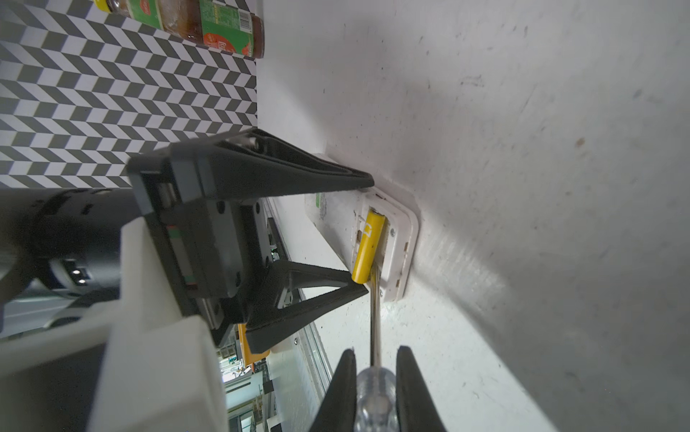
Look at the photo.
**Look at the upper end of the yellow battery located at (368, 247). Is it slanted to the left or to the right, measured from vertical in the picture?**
right

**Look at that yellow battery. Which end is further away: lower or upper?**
lower

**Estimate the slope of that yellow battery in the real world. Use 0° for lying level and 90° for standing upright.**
8 deg

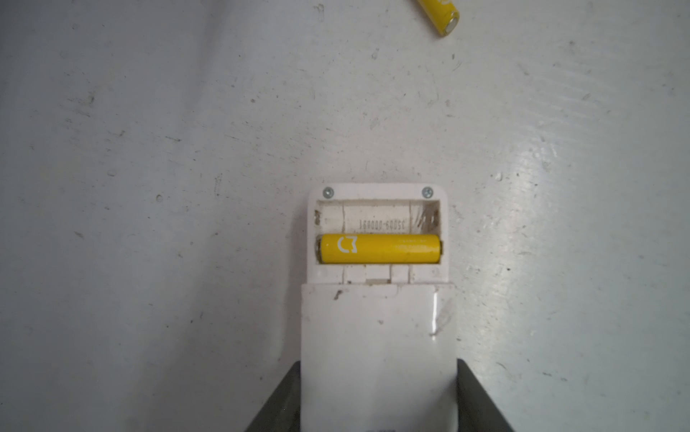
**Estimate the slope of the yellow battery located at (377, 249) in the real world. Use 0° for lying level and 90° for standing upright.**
2 deg

